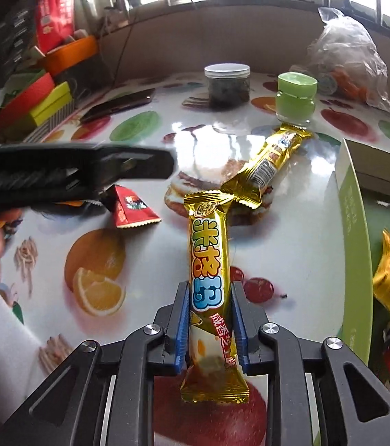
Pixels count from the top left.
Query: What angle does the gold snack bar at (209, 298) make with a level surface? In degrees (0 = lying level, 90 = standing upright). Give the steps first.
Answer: Ends: upper (204, 191); lower (215, 404)
Axis, lower to upper (right, down, forward): [-0.01, -0.83, 0.56]
Up: [-0.16, -0.58, -0.80]
Result: 2°.
